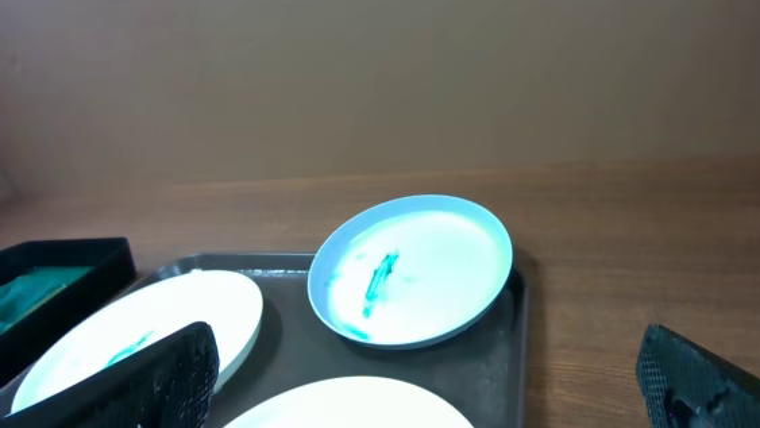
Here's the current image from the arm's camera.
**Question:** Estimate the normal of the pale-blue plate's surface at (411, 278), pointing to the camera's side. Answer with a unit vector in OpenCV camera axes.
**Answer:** [-0.23, -0.78, -0.59]

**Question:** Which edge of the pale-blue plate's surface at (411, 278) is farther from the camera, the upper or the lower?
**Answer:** upper

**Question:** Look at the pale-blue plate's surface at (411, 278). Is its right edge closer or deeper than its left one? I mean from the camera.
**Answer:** closer

